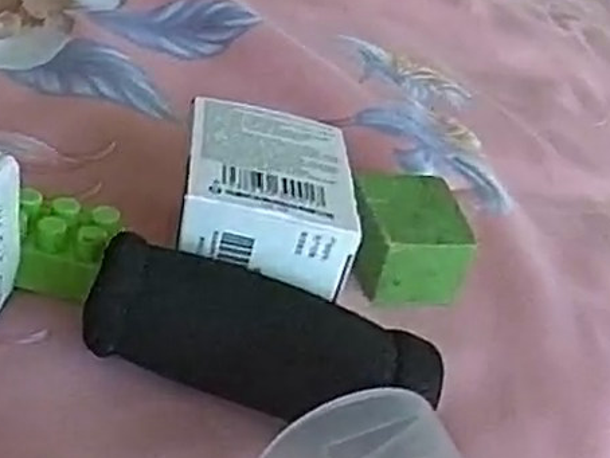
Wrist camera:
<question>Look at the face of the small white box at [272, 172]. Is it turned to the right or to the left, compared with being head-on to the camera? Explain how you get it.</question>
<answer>Normal (right, down, forward): [0.27, -0.77, -0.58]
Result: right</answer>
